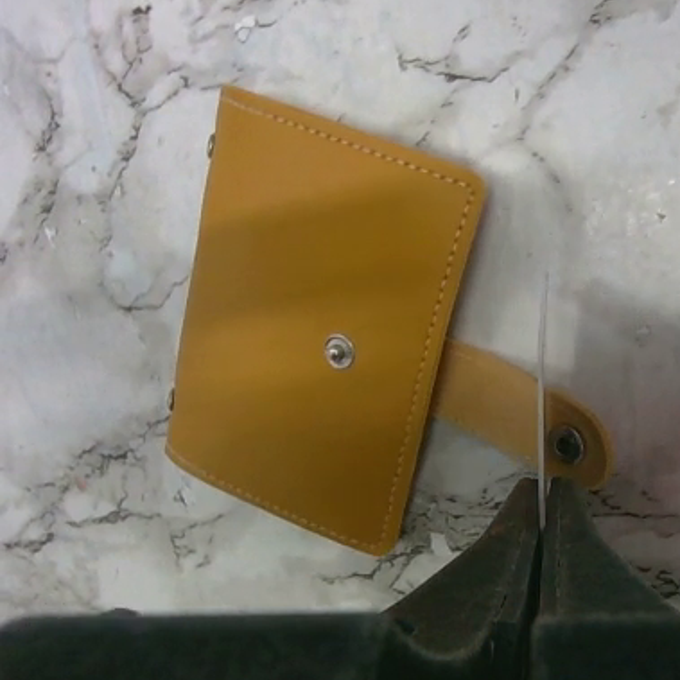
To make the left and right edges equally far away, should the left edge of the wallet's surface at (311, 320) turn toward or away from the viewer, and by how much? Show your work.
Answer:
Normal (right, down, forward): [-0.59, 0.13, -0.80]
Result: Turn it toward the viewer by 38°
